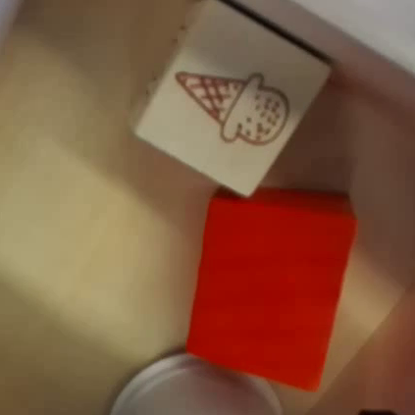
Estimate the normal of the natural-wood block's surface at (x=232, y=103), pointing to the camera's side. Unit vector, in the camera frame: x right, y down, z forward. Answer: [0.07, 0.30, -0.95]
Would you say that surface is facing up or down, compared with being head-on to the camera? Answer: Down.
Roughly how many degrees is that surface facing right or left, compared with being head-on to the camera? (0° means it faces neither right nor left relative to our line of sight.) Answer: Right by 6°.
